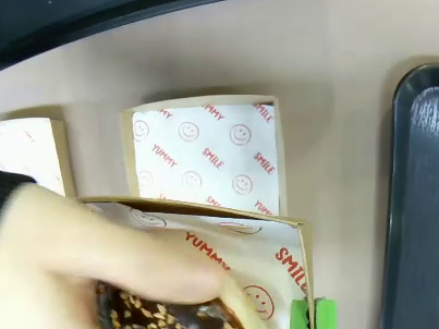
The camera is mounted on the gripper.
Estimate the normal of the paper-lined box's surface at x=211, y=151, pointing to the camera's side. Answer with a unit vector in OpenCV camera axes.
x=-0.27, y=0.28, z=-0.92
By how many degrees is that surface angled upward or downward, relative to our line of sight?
15 degrees down
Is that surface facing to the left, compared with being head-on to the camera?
Yep
